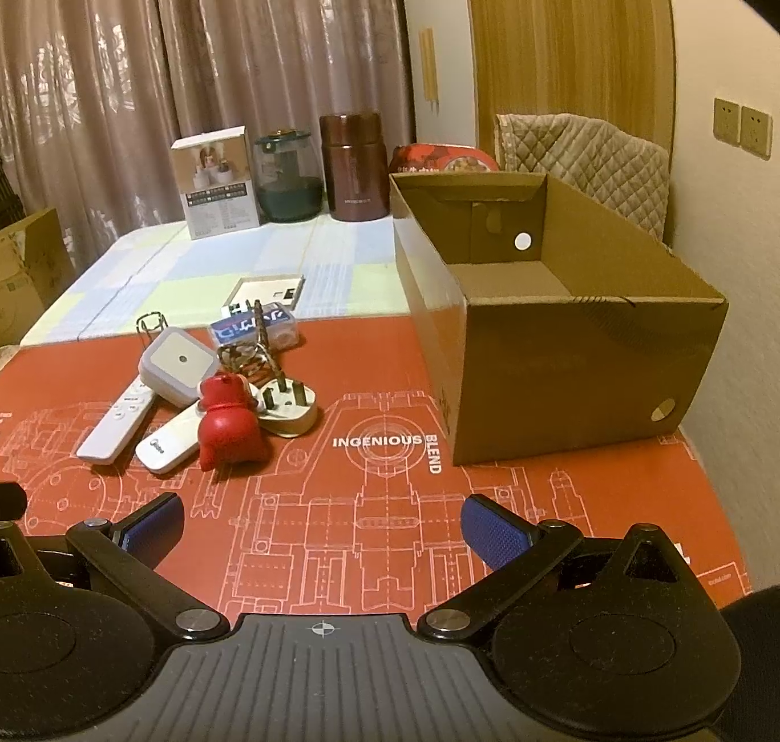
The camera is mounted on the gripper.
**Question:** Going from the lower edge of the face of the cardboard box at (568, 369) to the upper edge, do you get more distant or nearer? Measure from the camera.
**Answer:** Nearer

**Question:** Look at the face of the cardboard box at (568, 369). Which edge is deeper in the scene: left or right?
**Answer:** The right edge

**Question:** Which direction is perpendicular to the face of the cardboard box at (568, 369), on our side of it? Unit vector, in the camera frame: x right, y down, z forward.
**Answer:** x=0.09, y=0.61, z=-0.79

